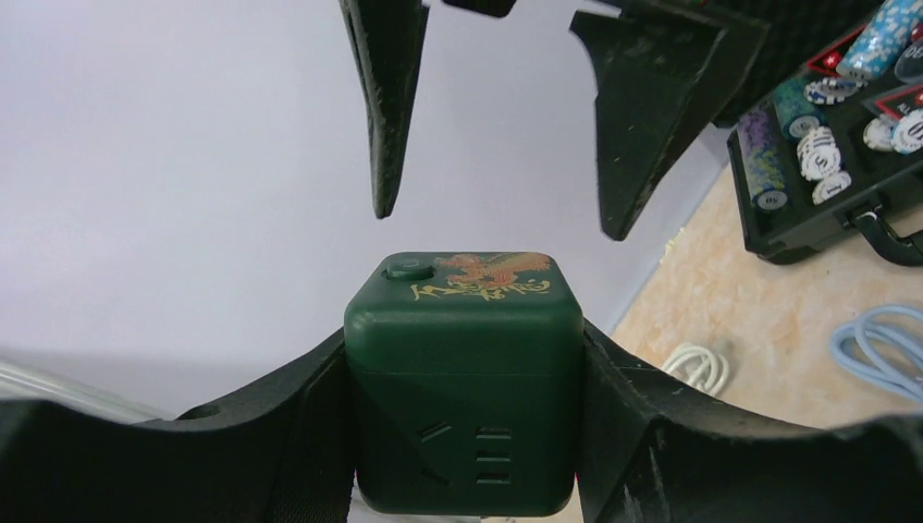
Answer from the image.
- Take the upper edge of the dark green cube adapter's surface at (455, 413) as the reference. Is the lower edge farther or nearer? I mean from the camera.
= Farther
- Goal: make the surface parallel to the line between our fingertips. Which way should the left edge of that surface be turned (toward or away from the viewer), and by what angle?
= Turn it toward the viewer by 3 degrees
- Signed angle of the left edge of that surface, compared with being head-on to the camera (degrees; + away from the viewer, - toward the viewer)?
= 5
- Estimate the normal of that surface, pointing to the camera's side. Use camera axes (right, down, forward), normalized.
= [-0.06, 0.25, -0.97]
